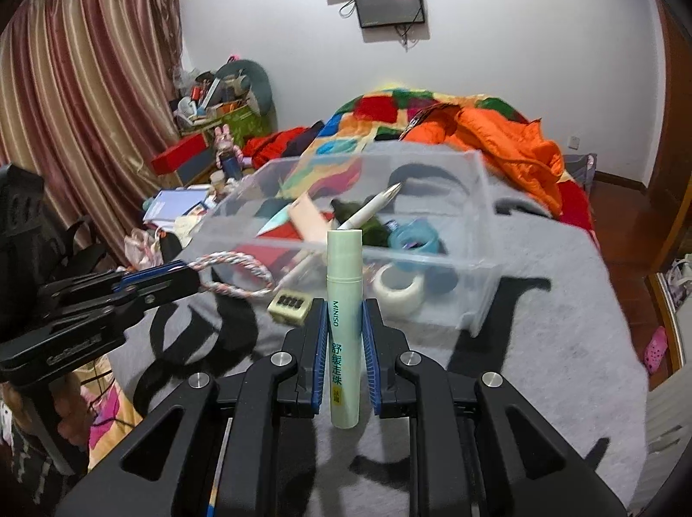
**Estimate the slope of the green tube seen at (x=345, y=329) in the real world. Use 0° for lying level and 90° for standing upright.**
54°

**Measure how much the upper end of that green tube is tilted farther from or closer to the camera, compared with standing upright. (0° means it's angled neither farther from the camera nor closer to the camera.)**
Farther by 32°

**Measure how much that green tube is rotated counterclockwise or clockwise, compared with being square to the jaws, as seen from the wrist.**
CCW by 1°

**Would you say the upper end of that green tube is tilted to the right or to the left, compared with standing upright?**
Right

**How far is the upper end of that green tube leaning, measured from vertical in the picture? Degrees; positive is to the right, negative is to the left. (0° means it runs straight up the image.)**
0

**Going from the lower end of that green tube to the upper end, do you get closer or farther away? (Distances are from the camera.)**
Closer

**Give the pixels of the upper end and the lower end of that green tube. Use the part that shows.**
(x=344, y=228) and (x=345, y=429)

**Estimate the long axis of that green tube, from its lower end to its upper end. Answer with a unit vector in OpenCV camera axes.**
x=-0.01, y=-0.99, z=-0.13

